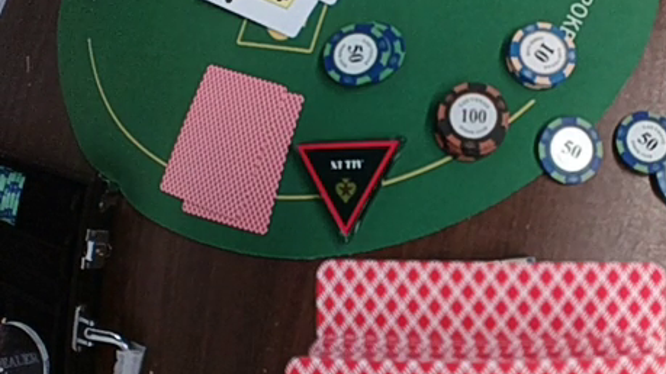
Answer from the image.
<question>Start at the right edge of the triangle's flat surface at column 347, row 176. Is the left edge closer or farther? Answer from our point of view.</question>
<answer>farther</answer>
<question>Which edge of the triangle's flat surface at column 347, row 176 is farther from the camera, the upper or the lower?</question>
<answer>upper</answer>
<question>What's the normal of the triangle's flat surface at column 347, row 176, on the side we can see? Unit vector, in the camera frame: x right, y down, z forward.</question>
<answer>x=-0.26, y=-0.12, z=-0.96</answer>
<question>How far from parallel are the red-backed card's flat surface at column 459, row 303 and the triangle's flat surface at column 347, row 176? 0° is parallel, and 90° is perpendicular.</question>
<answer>10°</answer>
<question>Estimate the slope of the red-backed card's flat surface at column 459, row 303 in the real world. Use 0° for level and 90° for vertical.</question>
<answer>10°</answer>
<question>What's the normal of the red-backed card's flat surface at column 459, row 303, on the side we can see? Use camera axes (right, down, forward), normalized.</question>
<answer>x=-0.33, y=-0.27, z=-0.90</answer>
